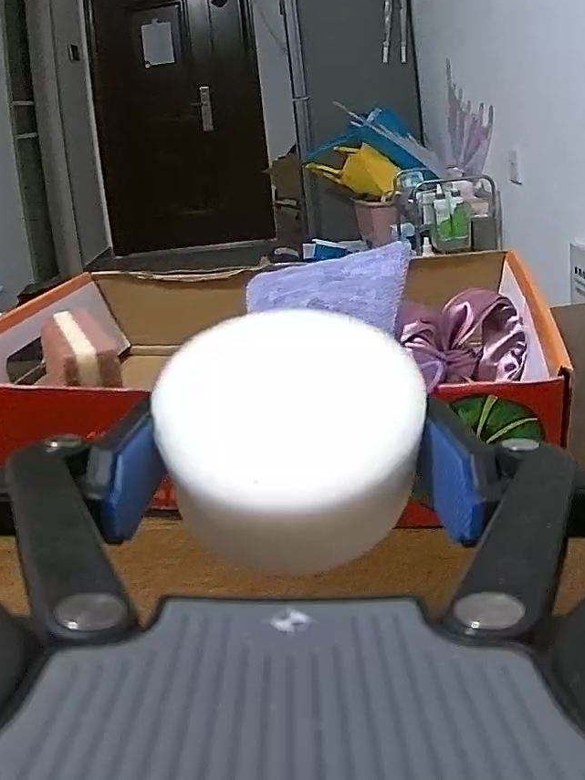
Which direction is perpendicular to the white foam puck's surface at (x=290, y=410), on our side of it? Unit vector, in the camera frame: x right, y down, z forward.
x=0.01, y=-0.66, z=-0.76
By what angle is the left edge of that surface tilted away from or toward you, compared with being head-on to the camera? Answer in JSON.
{"direction": "none", "degrees": 0}
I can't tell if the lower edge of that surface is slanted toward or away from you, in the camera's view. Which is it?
toward
